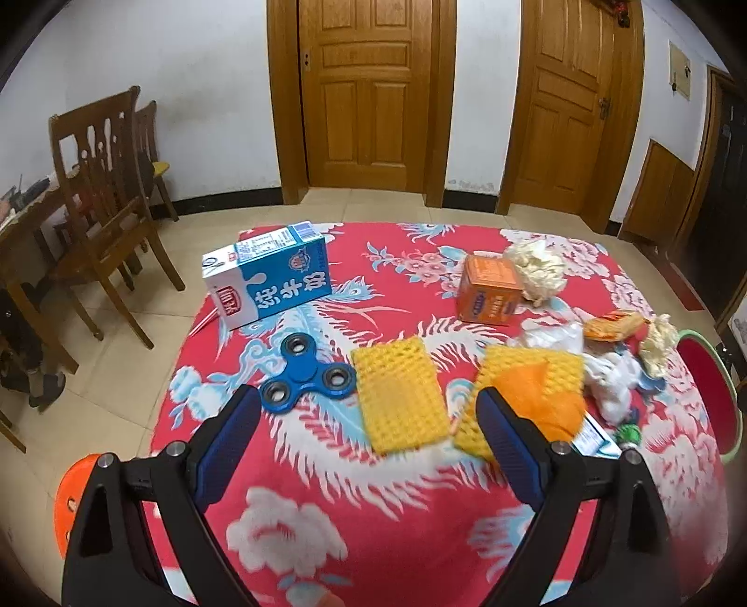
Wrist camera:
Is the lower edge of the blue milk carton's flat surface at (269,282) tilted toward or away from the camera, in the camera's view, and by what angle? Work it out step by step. Normal (right, down, forward): x=0.49, y=0.61, z=-0.63
Result: Away by 34°
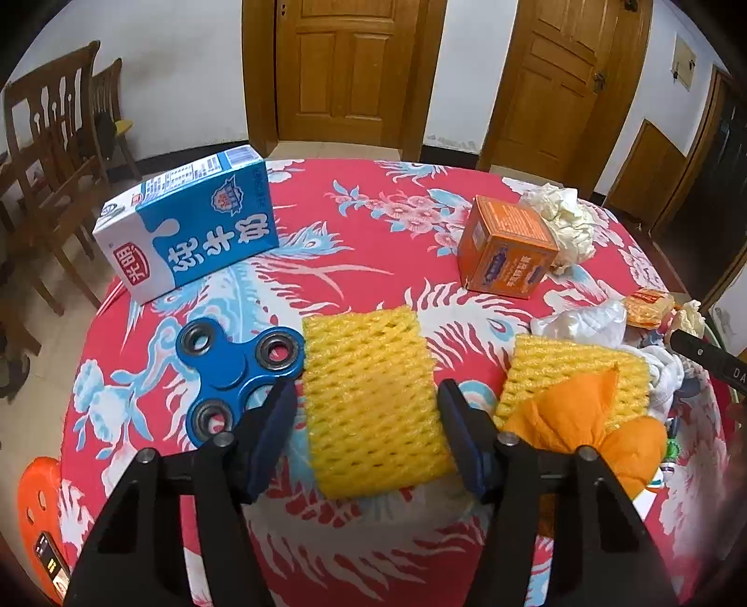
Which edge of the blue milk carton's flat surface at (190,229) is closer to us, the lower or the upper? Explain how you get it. Normal (right, down, forward): x=0.54, y=0.68, z=-0.50
Result: Upper
